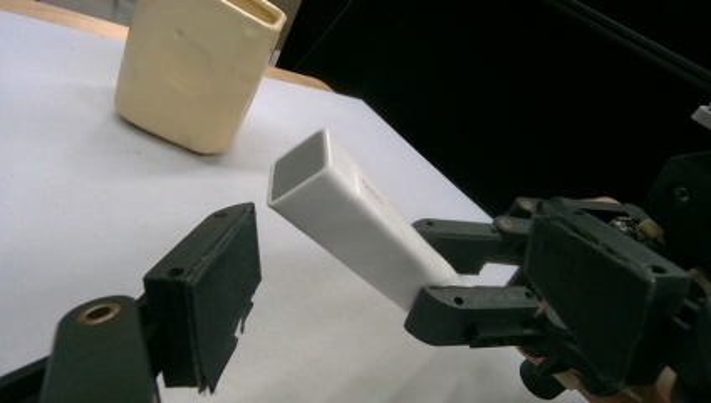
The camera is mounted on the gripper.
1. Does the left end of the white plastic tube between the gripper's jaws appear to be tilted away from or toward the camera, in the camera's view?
toward
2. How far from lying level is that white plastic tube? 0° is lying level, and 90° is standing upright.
20 deg
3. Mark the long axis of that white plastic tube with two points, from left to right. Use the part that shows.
x=279, y=158 and x=449, y=304
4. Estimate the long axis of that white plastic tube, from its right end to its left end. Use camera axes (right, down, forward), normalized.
[-0.62, -0.57, -0.54]
